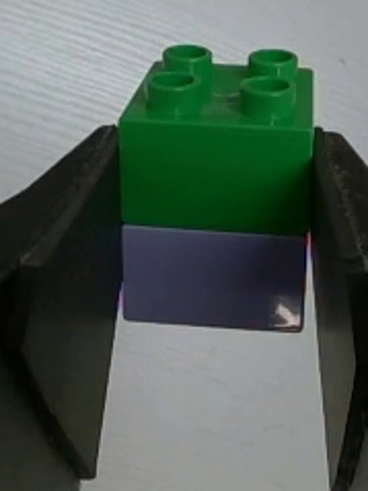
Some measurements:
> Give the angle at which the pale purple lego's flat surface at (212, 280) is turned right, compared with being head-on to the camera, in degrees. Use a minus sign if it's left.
-5
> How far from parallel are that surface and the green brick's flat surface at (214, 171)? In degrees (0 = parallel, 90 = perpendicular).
3°
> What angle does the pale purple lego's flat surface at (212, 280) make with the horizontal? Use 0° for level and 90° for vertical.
32°
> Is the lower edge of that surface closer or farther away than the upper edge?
Farther away
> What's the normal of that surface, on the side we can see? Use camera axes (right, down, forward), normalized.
[-0.11, 0.47, -0.88]
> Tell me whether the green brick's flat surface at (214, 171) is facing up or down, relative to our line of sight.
Down
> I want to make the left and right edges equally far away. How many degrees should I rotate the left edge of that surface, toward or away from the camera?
Turn it 7° toward the camera
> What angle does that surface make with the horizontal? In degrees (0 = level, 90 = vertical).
35°
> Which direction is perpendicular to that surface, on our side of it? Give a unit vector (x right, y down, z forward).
[-0.14, 0.51, -0.85]
